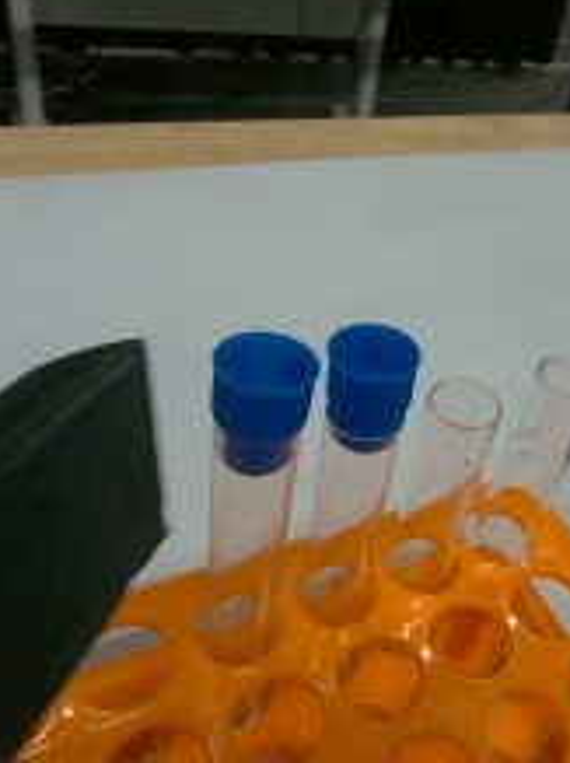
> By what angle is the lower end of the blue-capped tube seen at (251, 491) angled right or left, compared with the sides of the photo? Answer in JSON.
{"direction": "left", "degrees": 7}
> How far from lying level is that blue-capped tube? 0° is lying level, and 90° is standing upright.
89°.
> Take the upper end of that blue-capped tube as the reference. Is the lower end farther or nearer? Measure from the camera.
Farther.
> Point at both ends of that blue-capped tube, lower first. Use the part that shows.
(231, 663) and (270, 333)
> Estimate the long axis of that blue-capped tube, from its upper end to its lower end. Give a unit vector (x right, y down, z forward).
x=-0.10, y=0.75, z=0.65
